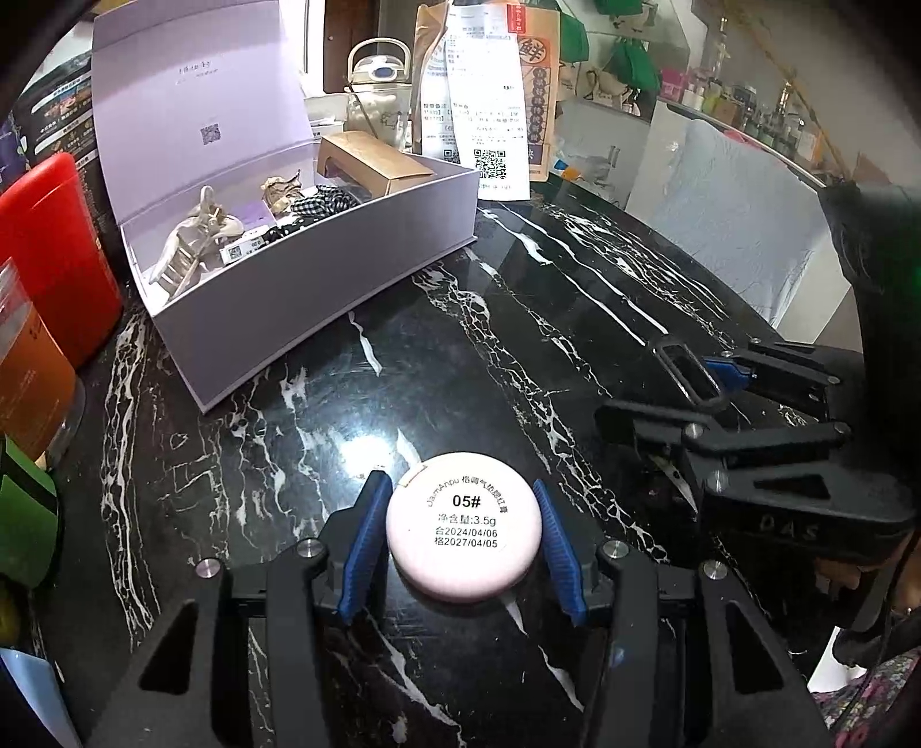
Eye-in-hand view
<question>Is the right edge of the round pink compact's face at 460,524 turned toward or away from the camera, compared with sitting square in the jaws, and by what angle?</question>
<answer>4 deg away</answer>
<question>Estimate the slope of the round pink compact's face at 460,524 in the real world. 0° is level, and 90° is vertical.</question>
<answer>0 deg</answer>
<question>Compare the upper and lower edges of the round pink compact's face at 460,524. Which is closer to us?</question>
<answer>Lower</answer>
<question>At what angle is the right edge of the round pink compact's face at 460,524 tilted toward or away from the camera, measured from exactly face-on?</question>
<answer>5 deg away</answer>
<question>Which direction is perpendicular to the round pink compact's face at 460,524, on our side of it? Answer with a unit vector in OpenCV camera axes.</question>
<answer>x=0.09, y=-0.66, z=-0.74</answer>
